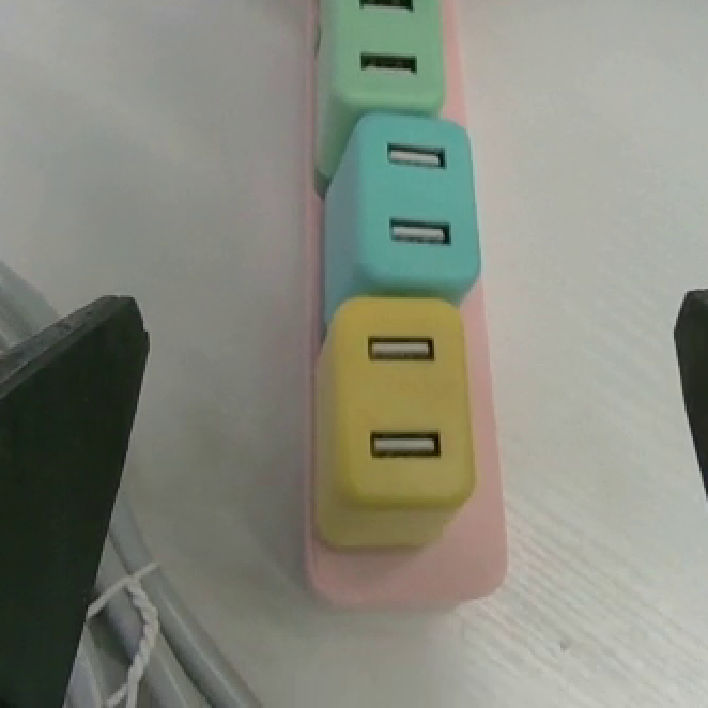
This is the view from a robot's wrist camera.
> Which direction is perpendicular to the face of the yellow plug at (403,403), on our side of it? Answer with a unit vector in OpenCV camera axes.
(0.11, -0.32, -0.94)
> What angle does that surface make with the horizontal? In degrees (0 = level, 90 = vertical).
3 degrees
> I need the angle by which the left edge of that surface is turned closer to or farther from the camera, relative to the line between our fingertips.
closer to the camera by 10 degrees
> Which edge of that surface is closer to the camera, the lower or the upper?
the lower edge
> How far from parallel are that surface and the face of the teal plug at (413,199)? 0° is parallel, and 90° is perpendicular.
3 degrees
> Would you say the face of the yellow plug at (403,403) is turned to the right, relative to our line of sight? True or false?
true
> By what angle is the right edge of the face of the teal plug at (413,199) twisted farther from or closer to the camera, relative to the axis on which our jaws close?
farther from the camera by 12 degrees
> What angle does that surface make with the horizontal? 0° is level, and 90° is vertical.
3 degrees
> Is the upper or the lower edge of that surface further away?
the upper edge
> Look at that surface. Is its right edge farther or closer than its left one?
farther
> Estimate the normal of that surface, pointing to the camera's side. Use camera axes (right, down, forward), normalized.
(0.15, -0.33, -0.93)
